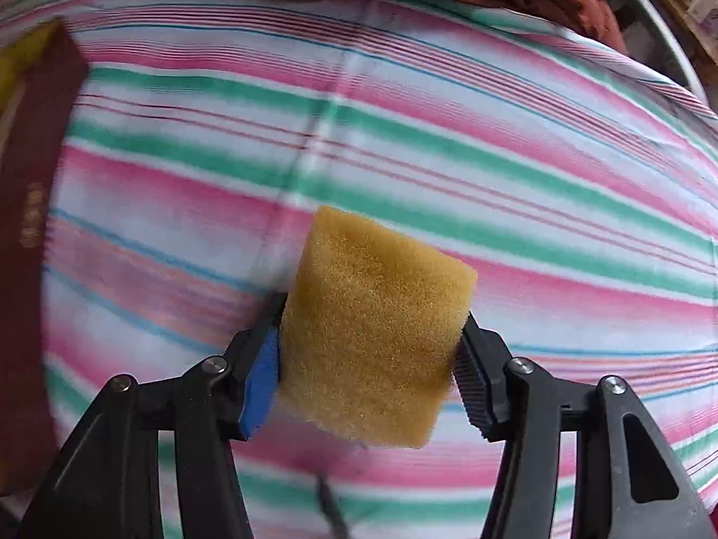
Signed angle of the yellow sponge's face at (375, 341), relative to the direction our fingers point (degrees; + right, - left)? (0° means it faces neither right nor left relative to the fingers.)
-4
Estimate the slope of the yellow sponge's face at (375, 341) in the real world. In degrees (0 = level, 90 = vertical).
16 degrees
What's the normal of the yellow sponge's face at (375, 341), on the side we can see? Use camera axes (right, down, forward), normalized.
(-0.08, -0.03, -1.00)
